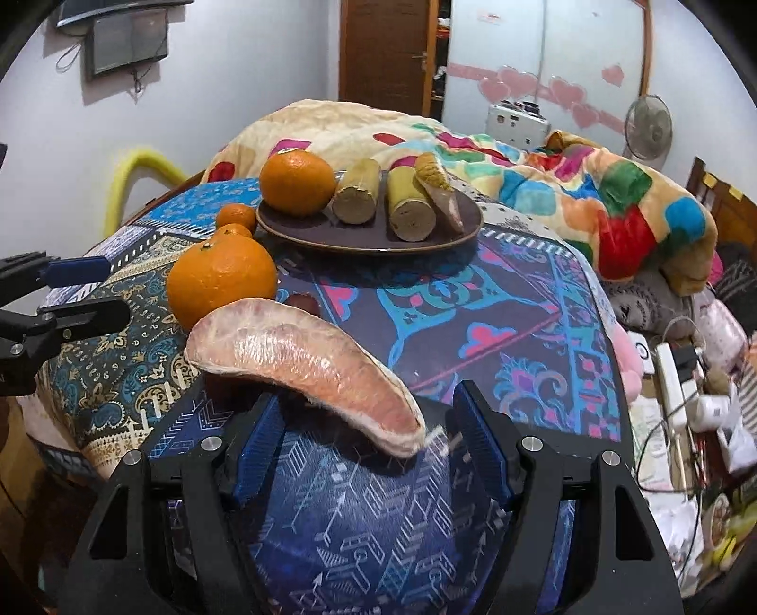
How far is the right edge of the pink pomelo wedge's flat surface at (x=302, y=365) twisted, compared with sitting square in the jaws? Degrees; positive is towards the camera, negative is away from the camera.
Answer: -9
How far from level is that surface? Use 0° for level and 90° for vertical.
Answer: 13°
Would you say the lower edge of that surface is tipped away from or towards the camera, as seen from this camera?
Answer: Towards
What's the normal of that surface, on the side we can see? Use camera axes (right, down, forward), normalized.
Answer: [0.18, -0.58, -0.79]
